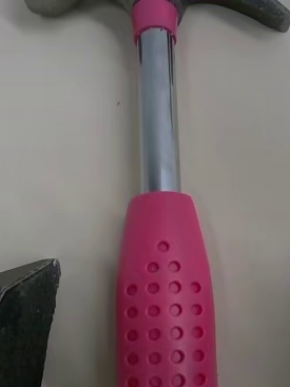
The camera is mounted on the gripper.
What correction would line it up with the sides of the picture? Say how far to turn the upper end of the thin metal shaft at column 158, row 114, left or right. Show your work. Ends: upper column 155, row 28; lower column 161, row 192
Result: Turn it 2° right
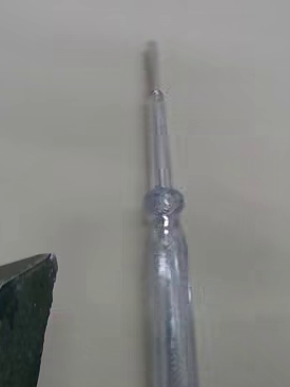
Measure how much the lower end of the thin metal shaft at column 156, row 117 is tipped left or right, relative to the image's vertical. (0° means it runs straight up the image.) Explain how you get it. Ends: lower column 162, row 186; upper column 150, row 41
Result: 4° right
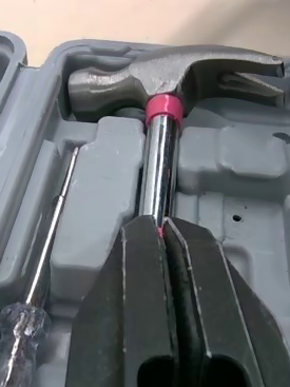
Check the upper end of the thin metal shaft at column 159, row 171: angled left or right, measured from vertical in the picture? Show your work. Ends: upper column 167, row 115; lower column 152, row 225
Result: Right
